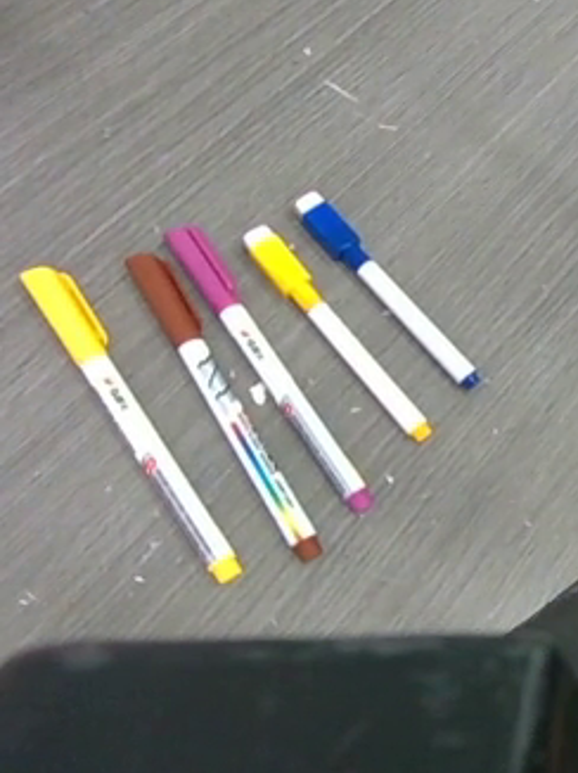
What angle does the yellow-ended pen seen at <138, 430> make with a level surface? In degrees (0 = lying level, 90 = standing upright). 1°
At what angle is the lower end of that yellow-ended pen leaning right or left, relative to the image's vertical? Right by 32°
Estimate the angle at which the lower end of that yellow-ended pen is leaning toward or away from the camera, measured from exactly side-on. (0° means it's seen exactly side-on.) Toward the camera by 19°
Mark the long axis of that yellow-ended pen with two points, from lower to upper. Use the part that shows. <232, 581> and <37, 267>
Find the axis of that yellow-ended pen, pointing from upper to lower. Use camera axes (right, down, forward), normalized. [0.47, 0.83, -0.30]
